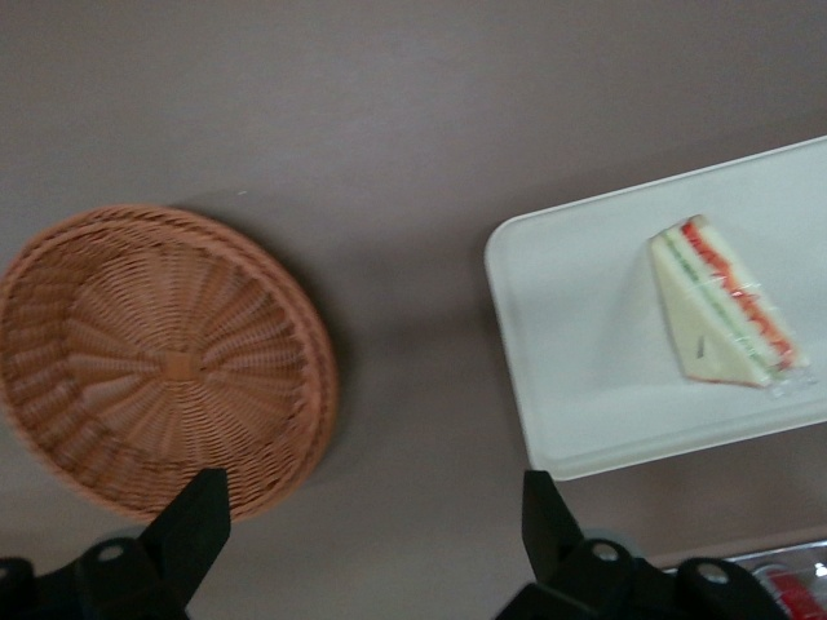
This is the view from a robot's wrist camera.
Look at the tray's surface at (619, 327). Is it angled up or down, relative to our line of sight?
Down.
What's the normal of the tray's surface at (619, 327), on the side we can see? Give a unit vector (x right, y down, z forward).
(-0.01, 0.28, -0.96)
